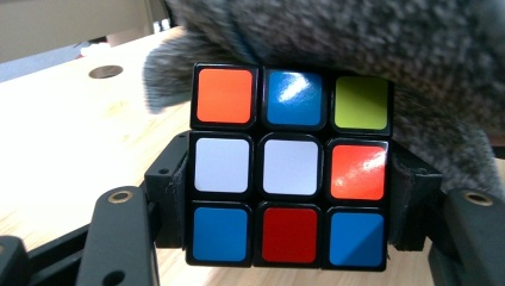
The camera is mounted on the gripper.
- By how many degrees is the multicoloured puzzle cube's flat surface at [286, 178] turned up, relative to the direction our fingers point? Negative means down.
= 19
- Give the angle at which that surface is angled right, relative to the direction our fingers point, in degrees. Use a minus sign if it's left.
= -3
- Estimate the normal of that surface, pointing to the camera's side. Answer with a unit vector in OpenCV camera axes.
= (-0.04, -0.01, -1.00)
